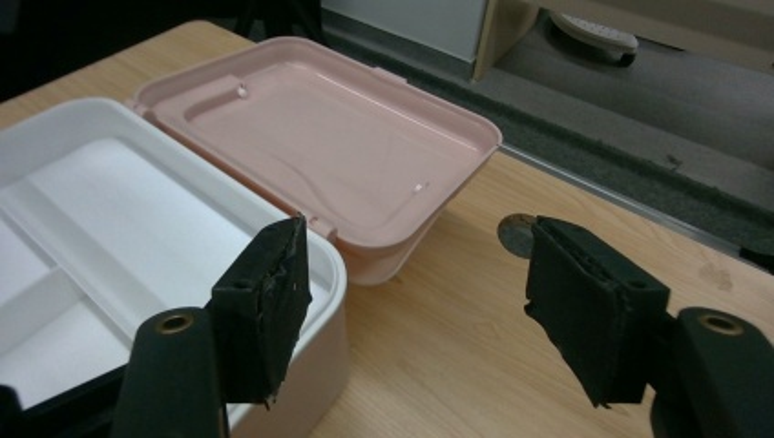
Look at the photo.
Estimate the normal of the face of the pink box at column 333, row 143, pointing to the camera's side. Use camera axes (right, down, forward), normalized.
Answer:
[0.07, -0.66, -0.75]
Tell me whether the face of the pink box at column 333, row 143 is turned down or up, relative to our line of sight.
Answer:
up
